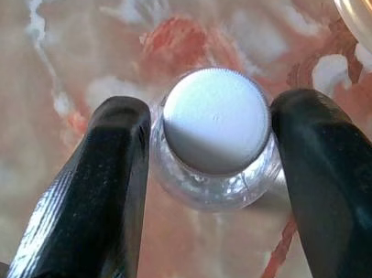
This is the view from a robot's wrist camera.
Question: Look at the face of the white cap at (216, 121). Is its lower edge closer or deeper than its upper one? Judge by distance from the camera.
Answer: Closer.

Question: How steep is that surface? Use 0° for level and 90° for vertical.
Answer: 1 deg.

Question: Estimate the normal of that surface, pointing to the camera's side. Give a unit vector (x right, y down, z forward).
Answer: x=-0.06, y=-0.13, z=-0.99

